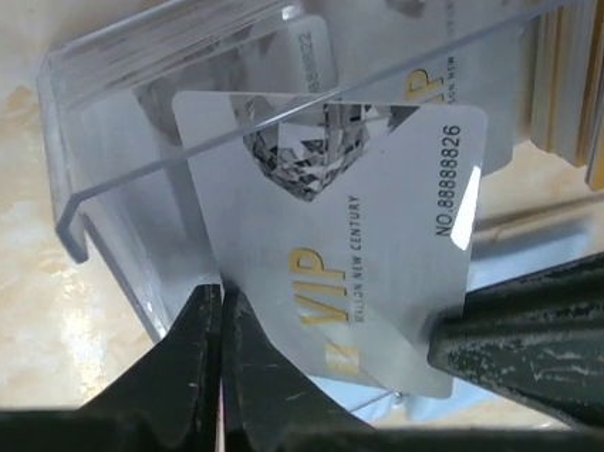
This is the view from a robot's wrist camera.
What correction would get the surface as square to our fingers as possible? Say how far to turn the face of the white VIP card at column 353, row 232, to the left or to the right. turn it 18° to the right
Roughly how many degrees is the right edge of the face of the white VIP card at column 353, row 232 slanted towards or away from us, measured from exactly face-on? 10° towards us
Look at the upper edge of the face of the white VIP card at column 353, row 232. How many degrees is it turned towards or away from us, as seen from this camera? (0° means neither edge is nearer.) 37° towards us
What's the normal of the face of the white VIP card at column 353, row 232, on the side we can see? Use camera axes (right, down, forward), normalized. [-0.20, 0.59, -0.78]
